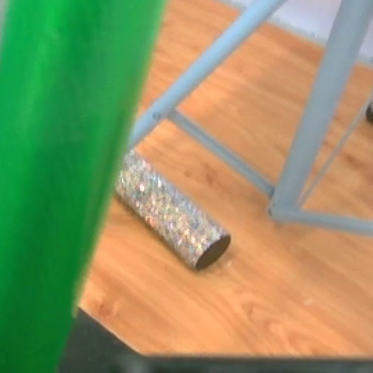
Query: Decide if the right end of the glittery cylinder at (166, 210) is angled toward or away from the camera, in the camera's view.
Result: toward
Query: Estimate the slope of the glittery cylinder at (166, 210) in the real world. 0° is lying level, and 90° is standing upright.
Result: 2°
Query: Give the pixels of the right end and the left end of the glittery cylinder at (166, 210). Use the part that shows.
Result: (216, 260) and (118, 163)
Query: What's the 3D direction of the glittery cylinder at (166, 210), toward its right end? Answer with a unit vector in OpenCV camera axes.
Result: x=0.66, y=0.63, z=-0.41
